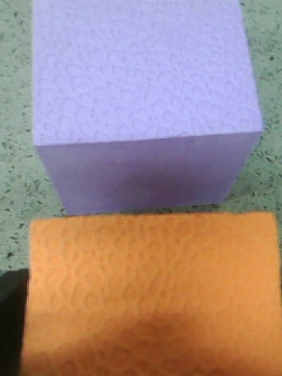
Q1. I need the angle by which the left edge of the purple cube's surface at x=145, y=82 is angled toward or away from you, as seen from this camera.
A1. Toward by 1 degree.

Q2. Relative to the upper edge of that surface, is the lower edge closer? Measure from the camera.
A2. Yes.

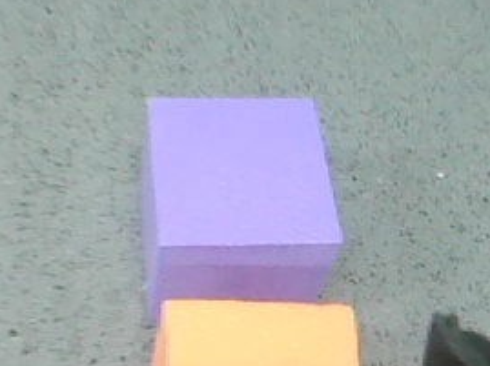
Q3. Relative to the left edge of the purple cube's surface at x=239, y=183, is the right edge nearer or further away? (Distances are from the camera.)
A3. Further away.

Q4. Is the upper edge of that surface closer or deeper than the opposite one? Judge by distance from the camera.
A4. Deeper.

